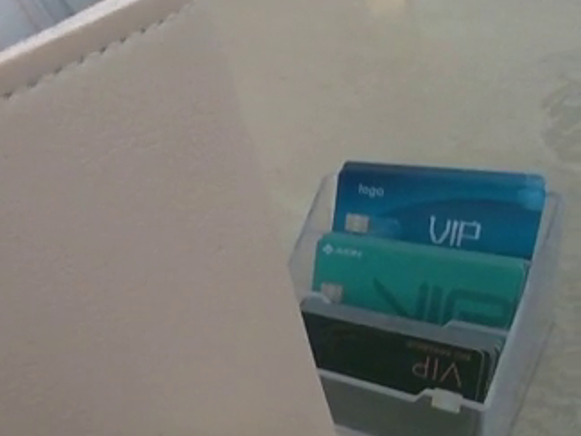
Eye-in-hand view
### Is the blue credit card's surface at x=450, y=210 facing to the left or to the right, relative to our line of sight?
Left

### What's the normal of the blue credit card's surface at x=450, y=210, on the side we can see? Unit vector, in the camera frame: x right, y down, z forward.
(-0.43, -0.02, -0.90)

